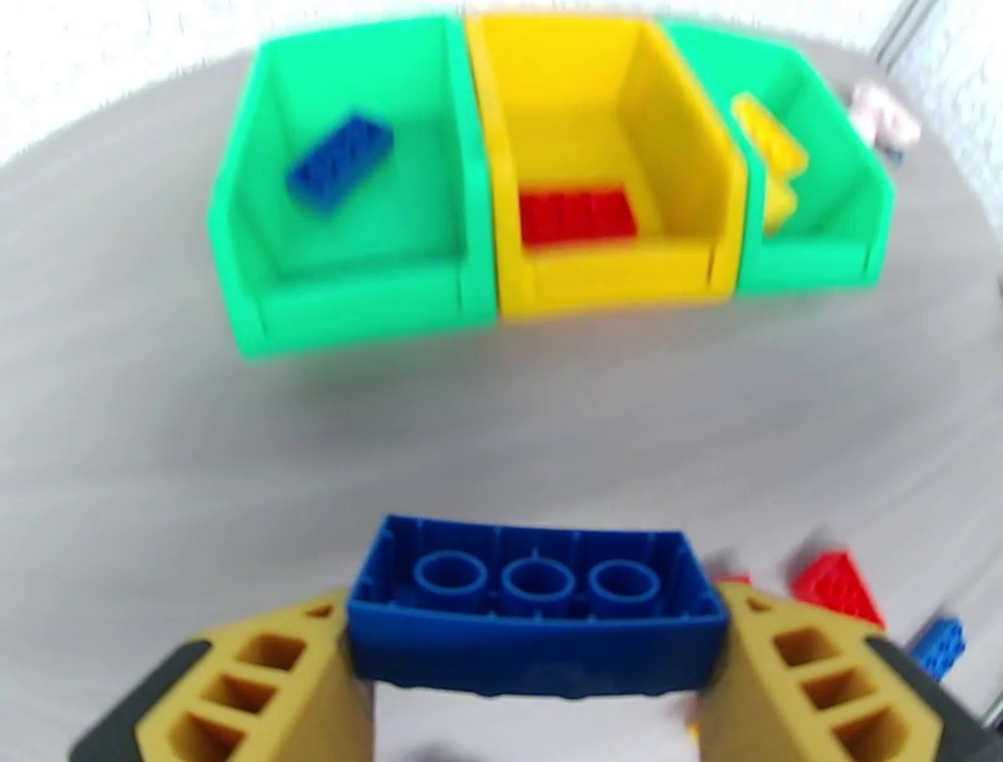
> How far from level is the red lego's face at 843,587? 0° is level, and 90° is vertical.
3 degrees
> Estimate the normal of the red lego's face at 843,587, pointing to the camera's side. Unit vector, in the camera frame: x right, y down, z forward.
[0.02, -0.33, -0.94]
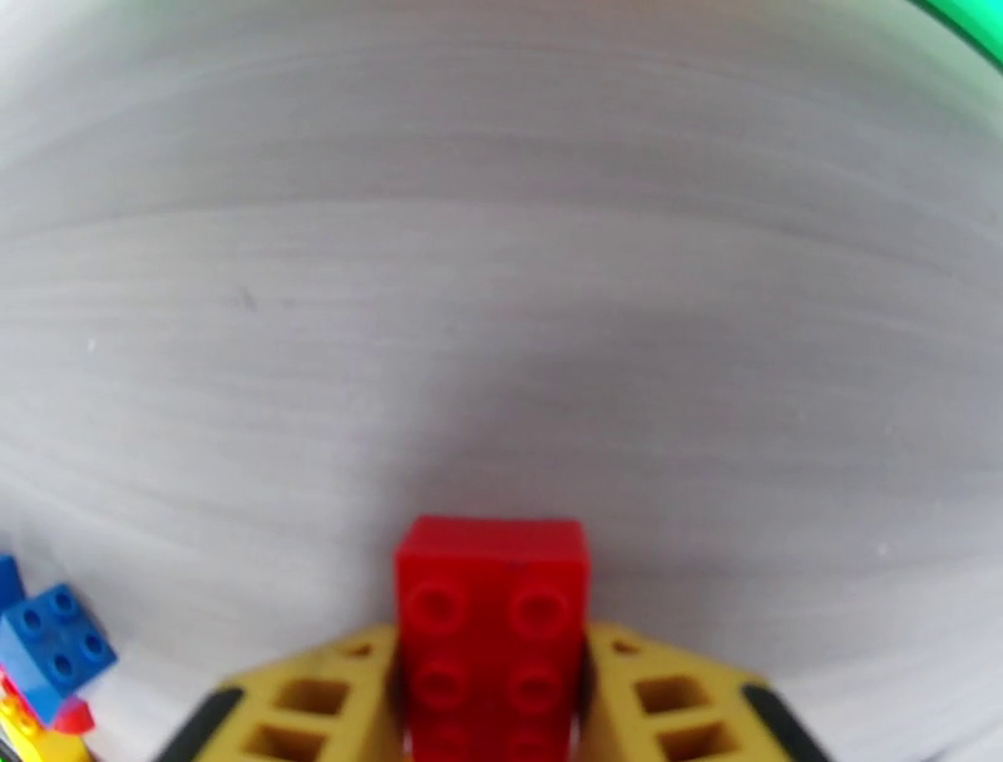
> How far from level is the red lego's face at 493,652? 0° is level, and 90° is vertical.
7 degrees
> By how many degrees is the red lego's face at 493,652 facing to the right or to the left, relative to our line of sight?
0 degrees
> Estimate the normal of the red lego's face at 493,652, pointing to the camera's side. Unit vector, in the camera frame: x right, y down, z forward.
[0.01, 0.00, -1.00]
